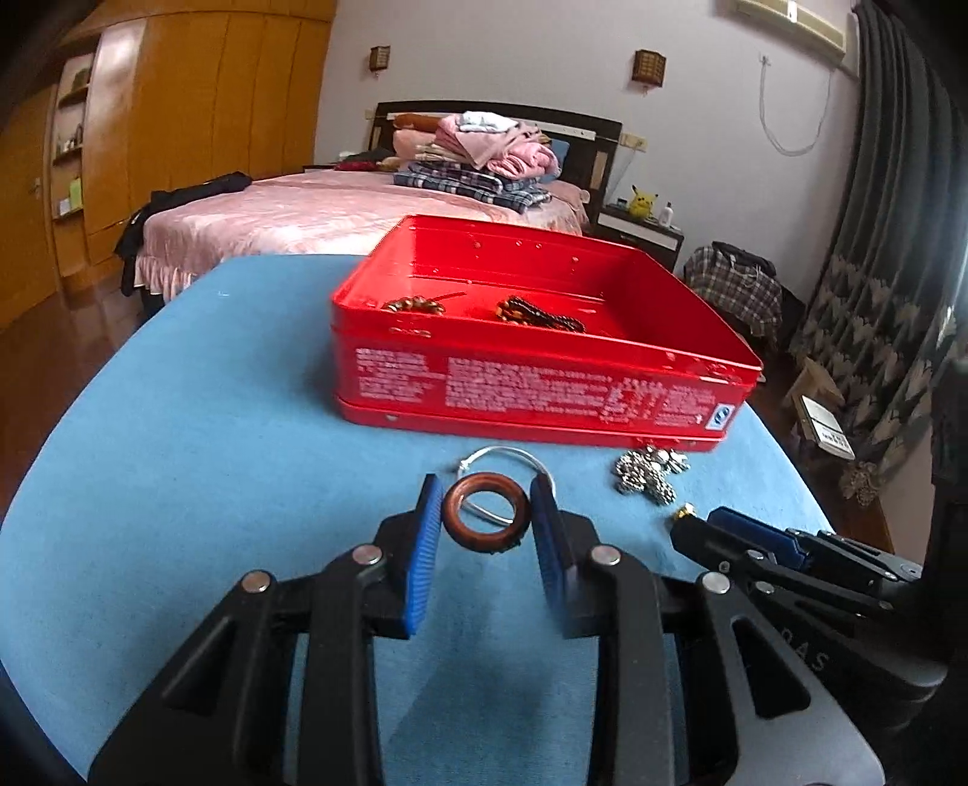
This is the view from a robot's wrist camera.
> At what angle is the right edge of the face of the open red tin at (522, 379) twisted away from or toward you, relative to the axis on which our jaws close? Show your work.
Normal (right, down, forward): [0.01, 0.60, -0.80]
Line between the fingertips: [1.00, 0.01, 0.01]
Result: away from me by 1 degree
